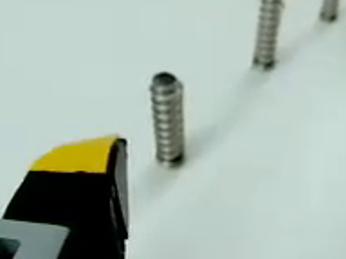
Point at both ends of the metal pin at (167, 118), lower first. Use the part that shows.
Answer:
(170, 164) and (166, 72)
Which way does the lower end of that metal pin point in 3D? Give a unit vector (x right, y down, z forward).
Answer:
x=0.01, y=0.68, z=0.74
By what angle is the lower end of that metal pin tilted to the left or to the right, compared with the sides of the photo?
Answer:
3 degrees to the right
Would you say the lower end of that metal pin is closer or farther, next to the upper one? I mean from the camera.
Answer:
farther
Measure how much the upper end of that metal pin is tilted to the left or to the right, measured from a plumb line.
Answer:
1 degree to the right
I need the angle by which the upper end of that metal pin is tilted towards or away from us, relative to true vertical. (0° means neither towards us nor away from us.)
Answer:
0 degrees
